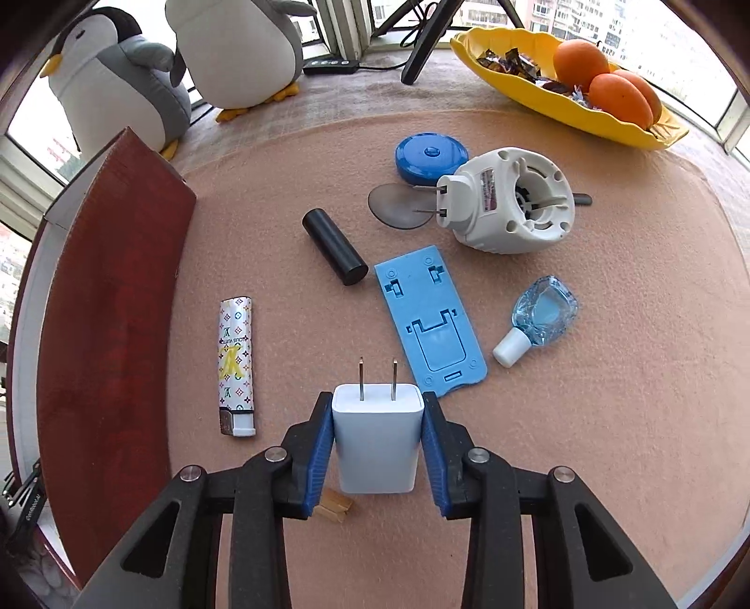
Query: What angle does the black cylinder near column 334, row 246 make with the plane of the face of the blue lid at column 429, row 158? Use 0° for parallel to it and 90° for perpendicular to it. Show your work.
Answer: Ends: upper column 309, row 211; lower column 358, row 281
Axis, lower to upper (right, down, forward): [-0.54, -0.78, 0.33]
Other normal: [-0.14, -0.30, -0.94]
Result: 0 deg
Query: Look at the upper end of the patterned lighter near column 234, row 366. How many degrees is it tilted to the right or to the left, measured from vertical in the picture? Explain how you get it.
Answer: Ends: upper column 238, row 296; lower column 236, row 436
Result: right by 1 deg
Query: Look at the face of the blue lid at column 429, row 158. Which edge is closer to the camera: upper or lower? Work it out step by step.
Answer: Normal (right, down, forward): [-0.14, -0.30, -0.94]
Result: lower
